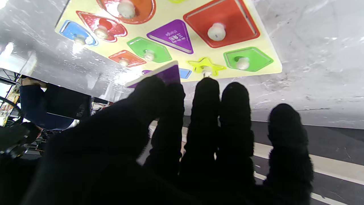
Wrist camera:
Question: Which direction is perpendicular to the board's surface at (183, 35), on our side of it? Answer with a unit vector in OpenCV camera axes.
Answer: x=-0.22, y=0.95, z=-0.23

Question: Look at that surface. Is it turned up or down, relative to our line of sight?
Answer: Down.

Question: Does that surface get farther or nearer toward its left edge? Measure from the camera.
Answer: Farther.

